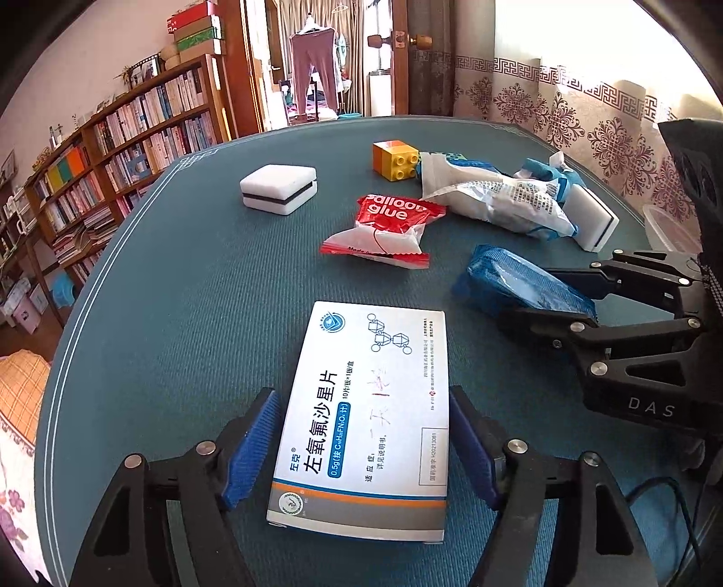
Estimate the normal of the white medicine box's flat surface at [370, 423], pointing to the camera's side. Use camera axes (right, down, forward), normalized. [-0.03, -0.68, -0.73]
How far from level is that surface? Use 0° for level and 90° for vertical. 1 degree
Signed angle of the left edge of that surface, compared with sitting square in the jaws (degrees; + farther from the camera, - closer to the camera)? 2
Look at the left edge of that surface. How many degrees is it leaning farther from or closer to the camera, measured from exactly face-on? 0 degrees
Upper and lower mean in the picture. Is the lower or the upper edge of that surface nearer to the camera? lower
